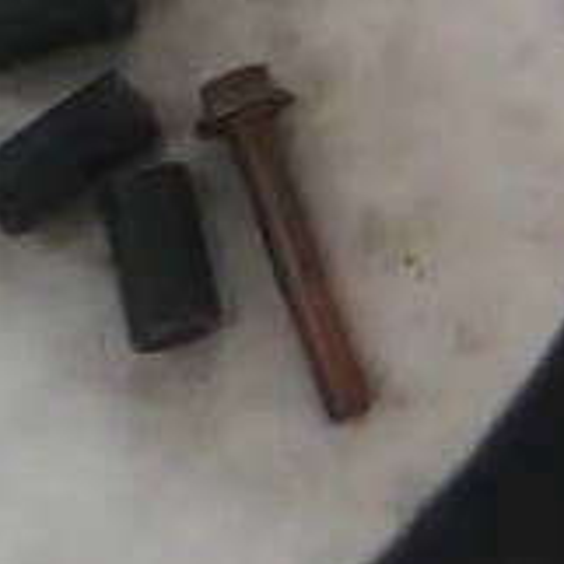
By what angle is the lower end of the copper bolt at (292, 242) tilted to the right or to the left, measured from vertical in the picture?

19° to the right

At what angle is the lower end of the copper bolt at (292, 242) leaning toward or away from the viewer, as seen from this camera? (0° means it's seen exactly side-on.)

7° toward the viewer

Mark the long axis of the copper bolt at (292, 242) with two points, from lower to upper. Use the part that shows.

(352, 419) and (233, 70)

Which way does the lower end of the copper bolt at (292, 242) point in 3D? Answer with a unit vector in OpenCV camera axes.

(0.34, 0.93, -0.11)

